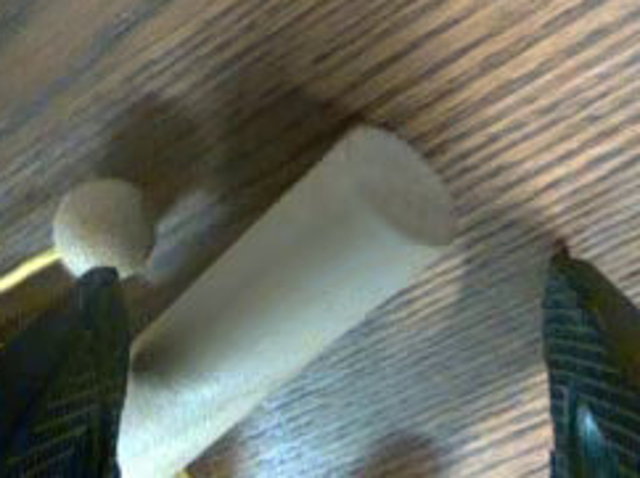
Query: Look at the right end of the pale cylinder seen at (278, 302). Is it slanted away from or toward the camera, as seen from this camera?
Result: Toward
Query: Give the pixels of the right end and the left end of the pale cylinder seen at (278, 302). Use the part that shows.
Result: (427, 165) and (111, 454)
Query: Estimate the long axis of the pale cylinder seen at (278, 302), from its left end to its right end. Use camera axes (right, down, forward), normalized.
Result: (0.63, -0.57, -0.53)
